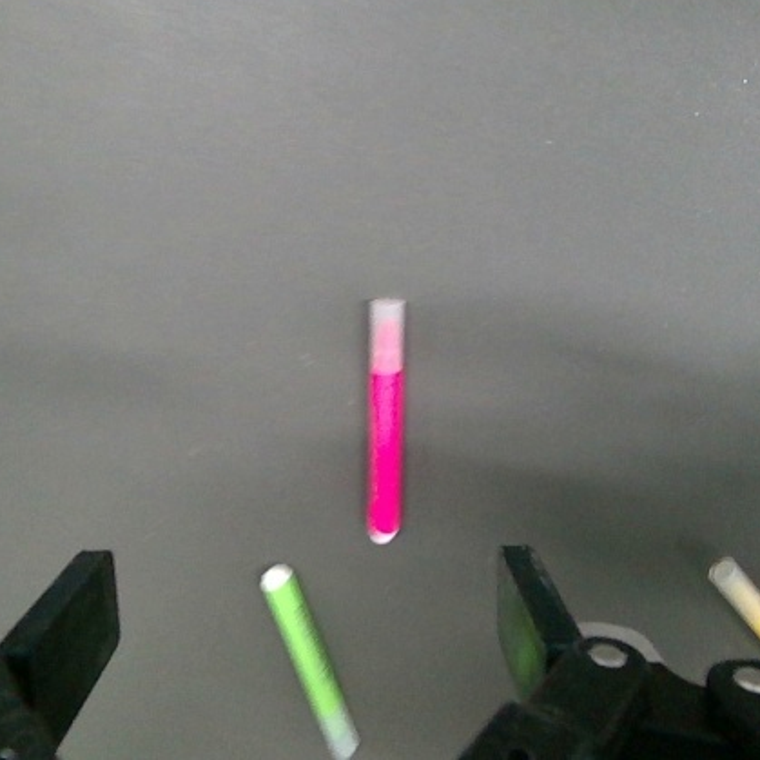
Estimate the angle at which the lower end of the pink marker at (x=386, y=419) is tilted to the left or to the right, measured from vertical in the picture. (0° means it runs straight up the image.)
1° to the left
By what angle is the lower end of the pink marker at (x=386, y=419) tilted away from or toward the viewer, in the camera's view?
24° away from the viewer
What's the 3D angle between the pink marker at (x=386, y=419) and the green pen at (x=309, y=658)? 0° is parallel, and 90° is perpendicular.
18°
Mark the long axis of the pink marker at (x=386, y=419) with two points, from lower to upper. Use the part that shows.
(x=384, y=543) and (x=388, y=300)
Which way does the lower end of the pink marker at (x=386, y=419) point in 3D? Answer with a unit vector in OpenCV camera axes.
x=-0.01, y=0.94, z=0.34
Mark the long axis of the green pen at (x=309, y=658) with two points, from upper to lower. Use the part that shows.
(x=271, y=566) and (x=350, y=759)
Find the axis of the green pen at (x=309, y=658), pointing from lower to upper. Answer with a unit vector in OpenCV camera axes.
x=-0.29, y=-0.90, z=-0.33
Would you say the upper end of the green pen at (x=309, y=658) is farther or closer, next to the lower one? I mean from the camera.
Closer
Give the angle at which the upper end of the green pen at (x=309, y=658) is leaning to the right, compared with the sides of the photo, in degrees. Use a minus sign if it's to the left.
-22
